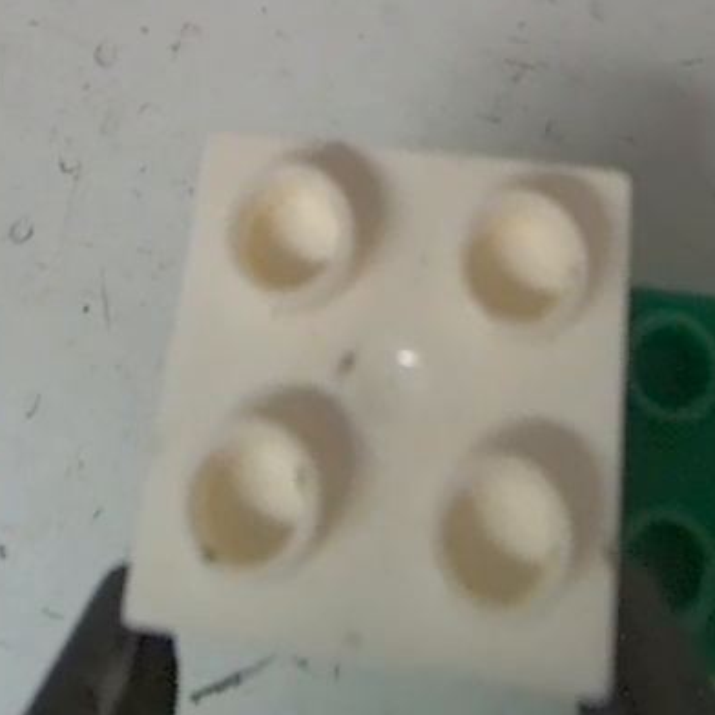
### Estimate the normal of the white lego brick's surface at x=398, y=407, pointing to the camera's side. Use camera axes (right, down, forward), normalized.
x=-0.10, y=-0.11, z=-0.99

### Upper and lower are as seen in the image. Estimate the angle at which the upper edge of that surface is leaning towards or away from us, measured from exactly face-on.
4 degrees away from us

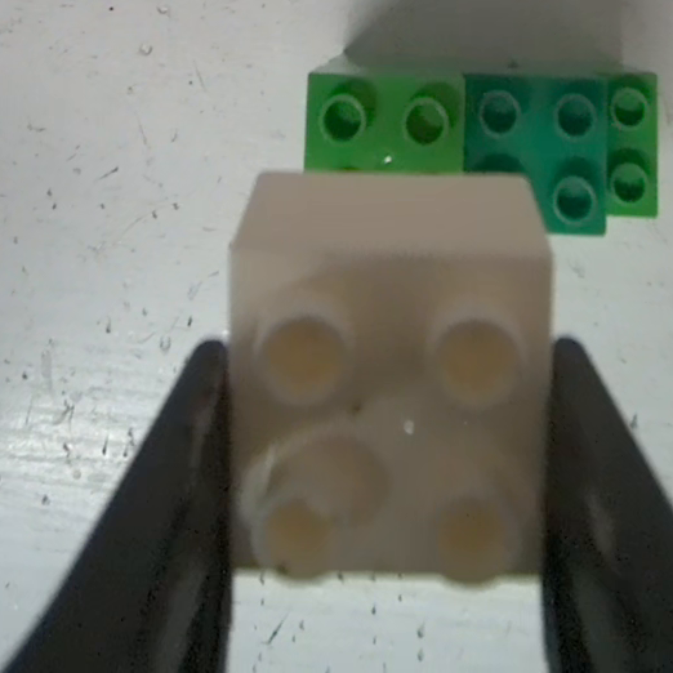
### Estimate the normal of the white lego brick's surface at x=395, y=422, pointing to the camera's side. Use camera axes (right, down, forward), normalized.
x=-0.02, y=0.36, z=-0.93

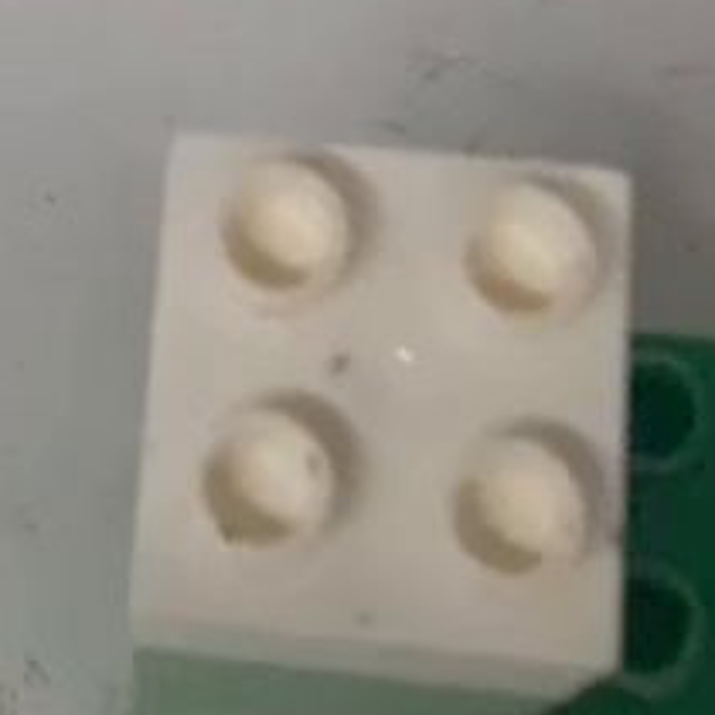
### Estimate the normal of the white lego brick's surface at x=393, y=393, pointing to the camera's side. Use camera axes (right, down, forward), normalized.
x=0.08, y=-0.22, z=-0.97

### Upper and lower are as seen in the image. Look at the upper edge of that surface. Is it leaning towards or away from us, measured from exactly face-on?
away from us

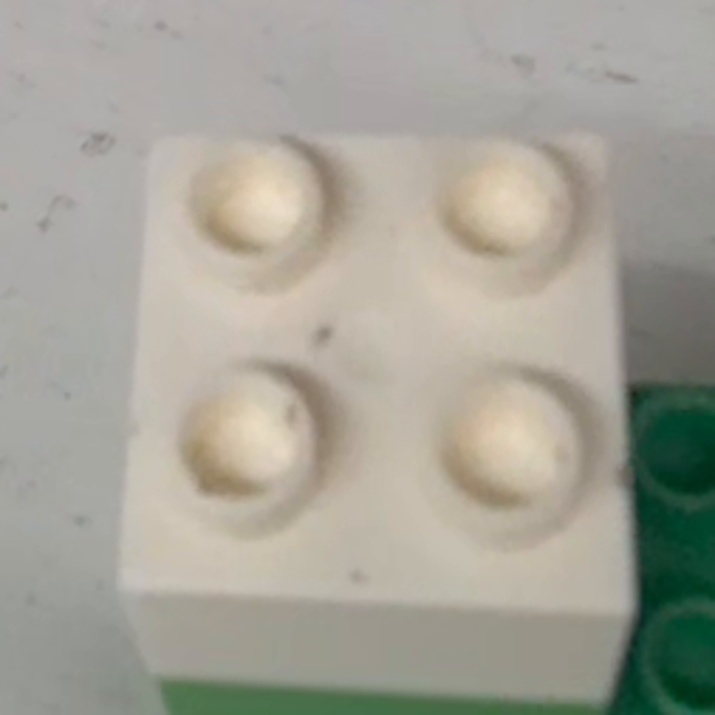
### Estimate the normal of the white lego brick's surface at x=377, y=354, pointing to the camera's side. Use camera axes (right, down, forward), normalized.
x=-0.04, y=-0.40, z=-0.92

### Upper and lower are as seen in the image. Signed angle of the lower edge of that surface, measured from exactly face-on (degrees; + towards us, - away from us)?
24

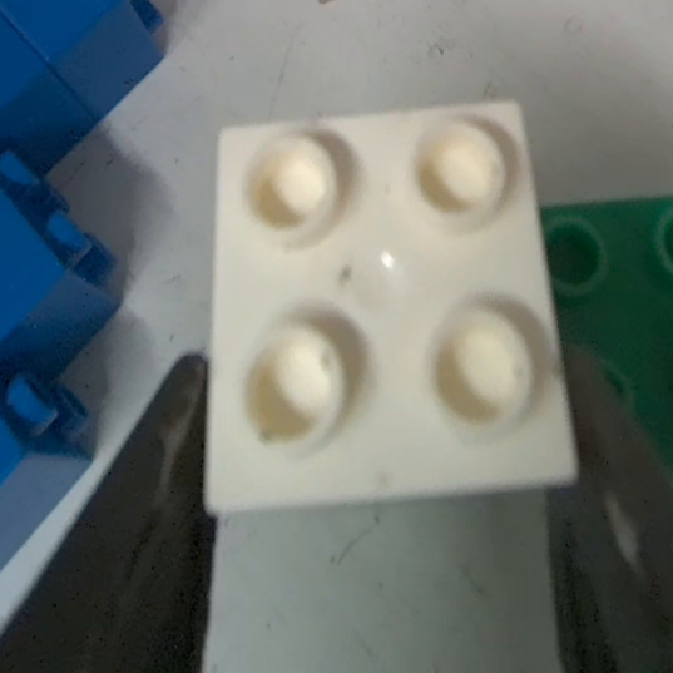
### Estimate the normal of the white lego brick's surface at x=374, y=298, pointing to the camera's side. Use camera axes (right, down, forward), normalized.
x=-0.10, y=-0.10, z=-0.99

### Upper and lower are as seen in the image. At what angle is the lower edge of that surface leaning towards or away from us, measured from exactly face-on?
8 degrees towards us

